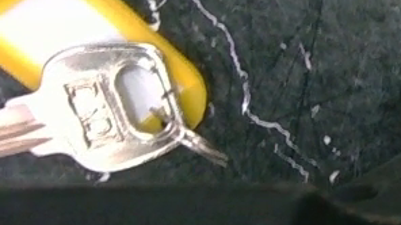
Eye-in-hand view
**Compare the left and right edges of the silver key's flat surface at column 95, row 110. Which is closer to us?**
Right

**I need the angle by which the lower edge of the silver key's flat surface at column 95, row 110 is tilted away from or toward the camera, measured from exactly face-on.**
Away by 20°

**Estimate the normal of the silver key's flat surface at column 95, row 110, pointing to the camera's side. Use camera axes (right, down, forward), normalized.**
x=-0.14, y=0.34, z=-0.93

